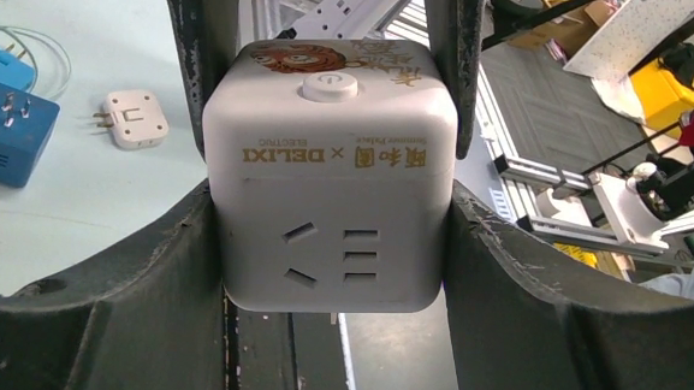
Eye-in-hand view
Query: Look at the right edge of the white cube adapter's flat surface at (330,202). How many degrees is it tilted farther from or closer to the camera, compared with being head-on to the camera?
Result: 2 deg closer to the camera
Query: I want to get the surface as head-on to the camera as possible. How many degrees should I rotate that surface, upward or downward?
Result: turn it 31 deg upward
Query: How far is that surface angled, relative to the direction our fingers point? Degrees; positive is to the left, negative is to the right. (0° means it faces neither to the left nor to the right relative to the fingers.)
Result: 1
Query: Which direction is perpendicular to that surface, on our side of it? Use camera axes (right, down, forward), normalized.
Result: (-0.01, 0.50, -0.87)
